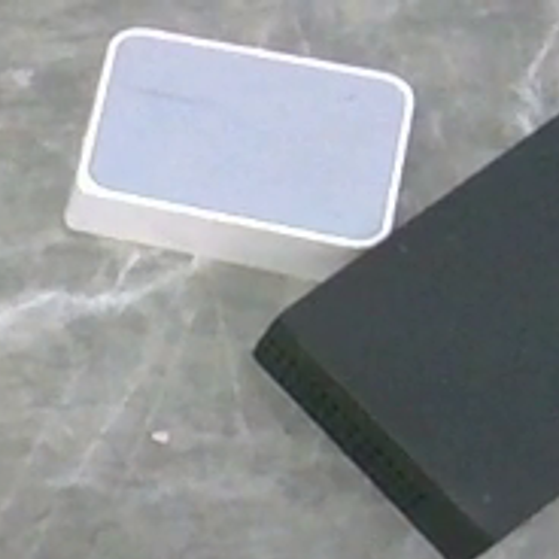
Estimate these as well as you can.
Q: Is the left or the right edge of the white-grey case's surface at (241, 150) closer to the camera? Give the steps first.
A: Normal (right, down, forward): (0.30, -0.50, -0.81)
Result: Left
